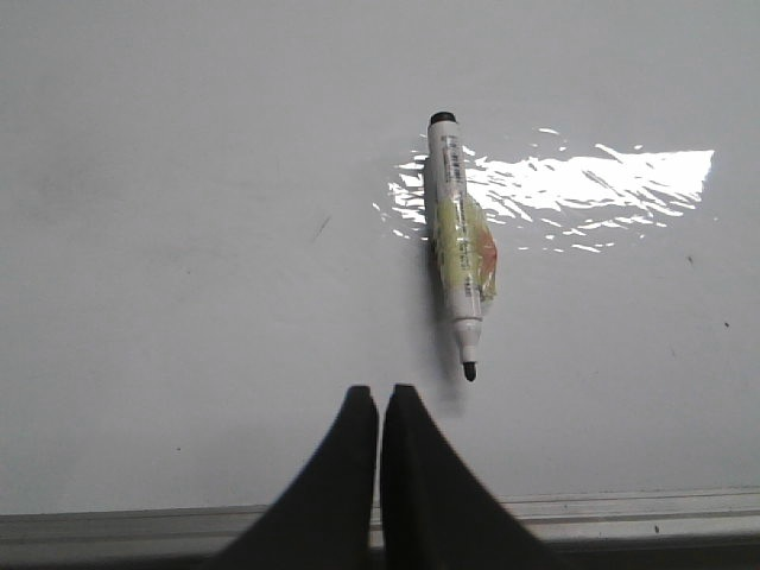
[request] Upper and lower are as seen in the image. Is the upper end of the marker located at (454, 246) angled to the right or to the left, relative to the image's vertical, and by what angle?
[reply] 7° to the left.
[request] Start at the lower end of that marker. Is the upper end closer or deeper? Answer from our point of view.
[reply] Deeper.
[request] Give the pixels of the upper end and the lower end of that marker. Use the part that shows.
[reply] (437, 112) and (472, 380)
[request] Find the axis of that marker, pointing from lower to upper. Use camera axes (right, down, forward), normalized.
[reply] x=-0.08, y=-0.95, z=0.30
